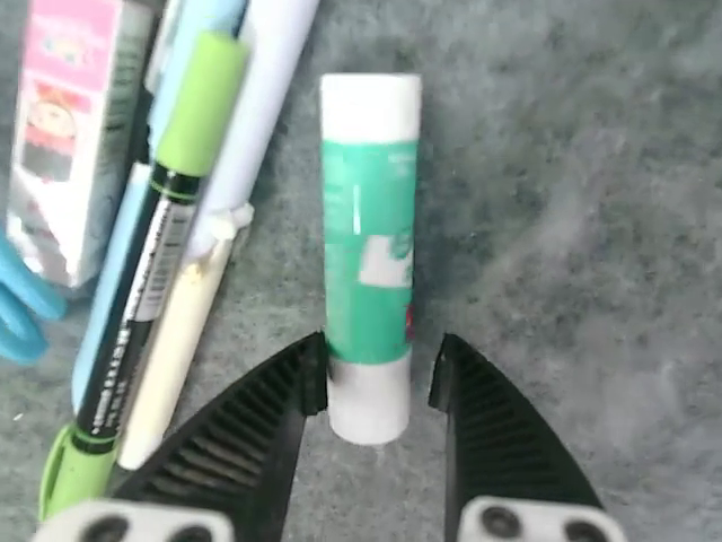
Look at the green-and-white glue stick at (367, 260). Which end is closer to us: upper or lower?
The upper end.
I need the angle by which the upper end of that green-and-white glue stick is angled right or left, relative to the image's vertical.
Left by 1 deg.
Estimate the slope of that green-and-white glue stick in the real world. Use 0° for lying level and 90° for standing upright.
0 deg.
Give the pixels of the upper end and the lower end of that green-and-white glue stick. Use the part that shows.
(364, 73) and (369, 444)
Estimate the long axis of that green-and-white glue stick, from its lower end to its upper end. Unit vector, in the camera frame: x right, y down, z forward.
(-0.02, -0.94, -0.33)
